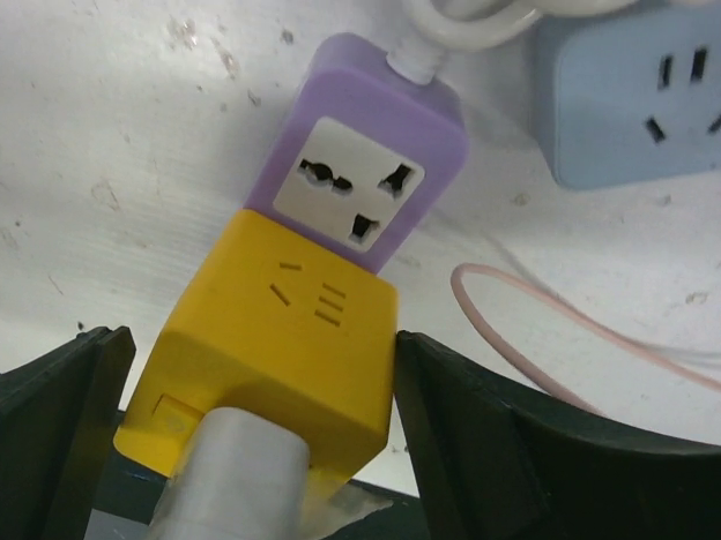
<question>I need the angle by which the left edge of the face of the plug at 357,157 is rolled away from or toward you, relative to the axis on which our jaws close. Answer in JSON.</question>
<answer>{"direction": "away", "degrees": 11}</answer>
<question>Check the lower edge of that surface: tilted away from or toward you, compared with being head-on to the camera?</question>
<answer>away</answer>
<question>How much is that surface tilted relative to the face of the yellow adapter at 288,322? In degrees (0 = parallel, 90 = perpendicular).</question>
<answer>85°</answer>
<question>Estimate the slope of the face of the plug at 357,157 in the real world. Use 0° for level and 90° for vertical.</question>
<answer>3°</answer>
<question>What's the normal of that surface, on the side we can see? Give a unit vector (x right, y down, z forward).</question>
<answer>x=-0.04, y=0.56, z=-0.83</answer>
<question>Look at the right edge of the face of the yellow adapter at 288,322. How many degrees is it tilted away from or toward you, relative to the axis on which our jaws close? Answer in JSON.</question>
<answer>{"direction": "away", "degrees": 22}</answer>
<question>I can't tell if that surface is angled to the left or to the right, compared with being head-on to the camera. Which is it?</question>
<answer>right</answer>
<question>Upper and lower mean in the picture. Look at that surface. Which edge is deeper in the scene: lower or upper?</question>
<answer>upper</answer>
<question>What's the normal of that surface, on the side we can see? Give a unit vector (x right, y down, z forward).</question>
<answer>x=0.50, y=-0.65, z=-0.57</answer>
